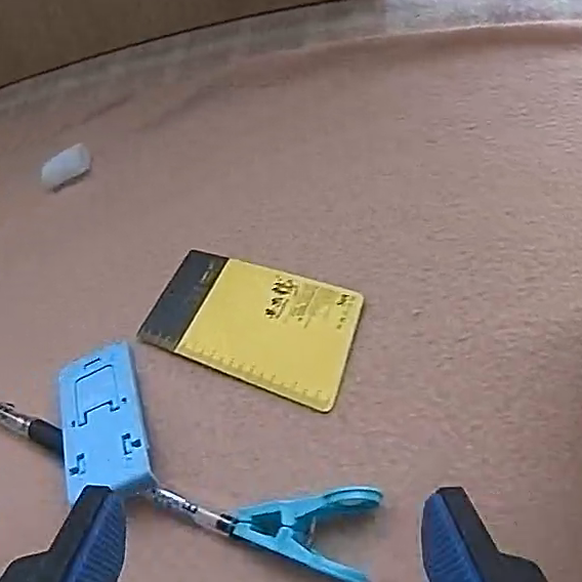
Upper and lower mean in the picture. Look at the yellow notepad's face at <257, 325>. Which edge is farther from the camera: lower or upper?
The upper edge
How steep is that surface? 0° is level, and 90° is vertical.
0°
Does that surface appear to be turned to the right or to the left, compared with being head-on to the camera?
To the left
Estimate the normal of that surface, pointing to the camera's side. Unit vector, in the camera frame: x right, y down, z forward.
x=-0.32, y=-0.50, z=-0.80
